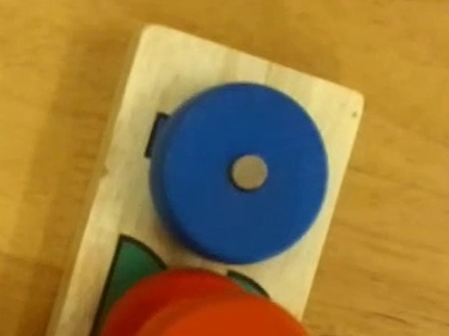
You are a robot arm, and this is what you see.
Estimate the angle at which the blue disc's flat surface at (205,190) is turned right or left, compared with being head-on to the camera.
Right by 16°.
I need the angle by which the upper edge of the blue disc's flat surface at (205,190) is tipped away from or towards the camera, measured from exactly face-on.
Towards by 1°.
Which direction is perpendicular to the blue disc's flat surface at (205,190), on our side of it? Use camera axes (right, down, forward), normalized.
[0.30, 0.00, -0.95]
